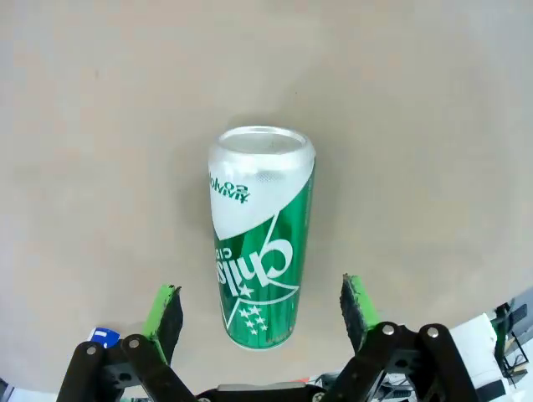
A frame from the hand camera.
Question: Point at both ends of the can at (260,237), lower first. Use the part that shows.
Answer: (260,348) and (261,126)

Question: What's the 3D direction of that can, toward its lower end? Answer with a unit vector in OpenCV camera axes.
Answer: [-0.01, 0.90, 0.43]

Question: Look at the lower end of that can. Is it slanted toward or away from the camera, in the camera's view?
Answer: Away

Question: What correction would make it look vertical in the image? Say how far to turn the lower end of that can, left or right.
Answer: 0°

